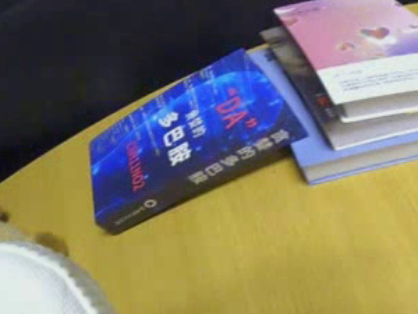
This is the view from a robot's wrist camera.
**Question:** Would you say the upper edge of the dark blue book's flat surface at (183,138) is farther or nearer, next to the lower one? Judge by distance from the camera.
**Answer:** Farther

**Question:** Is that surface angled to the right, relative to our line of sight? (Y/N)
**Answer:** N

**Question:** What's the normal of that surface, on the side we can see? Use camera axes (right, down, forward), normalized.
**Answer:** x=-0.55, y=-0.56, z=-0.62

